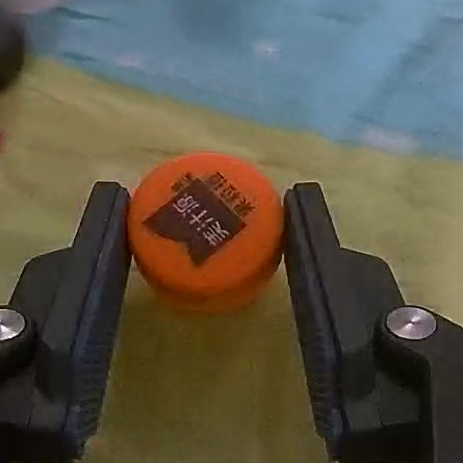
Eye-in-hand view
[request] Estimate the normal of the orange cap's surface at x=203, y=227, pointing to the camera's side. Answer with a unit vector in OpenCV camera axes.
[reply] [-0.01, -0.34, -0.94]
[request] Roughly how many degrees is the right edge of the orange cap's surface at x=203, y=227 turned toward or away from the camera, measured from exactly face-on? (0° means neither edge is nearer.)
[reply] 3° toward.
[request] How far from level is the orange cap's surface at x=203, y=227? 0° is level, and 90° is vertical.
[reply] 4°.
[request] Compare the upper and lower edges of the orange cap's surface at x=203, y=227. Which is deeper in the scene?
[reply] Upper.
